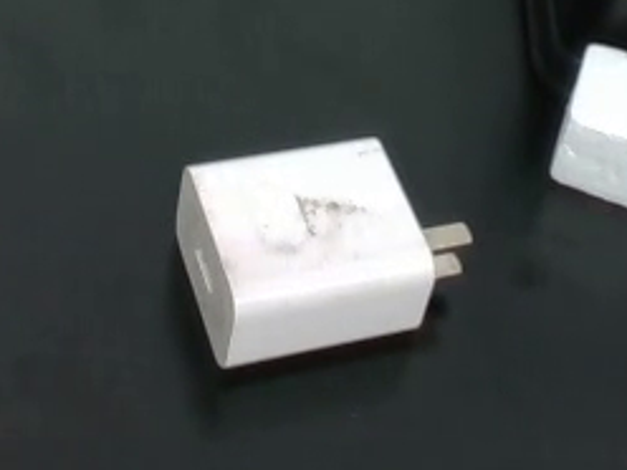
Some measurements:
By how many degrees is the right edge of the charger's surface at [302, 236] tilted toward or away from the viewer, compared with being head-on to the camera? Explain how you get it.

Normal (right, down, forward): (0.13, -0.61, -0.78)
Result: away by 9°

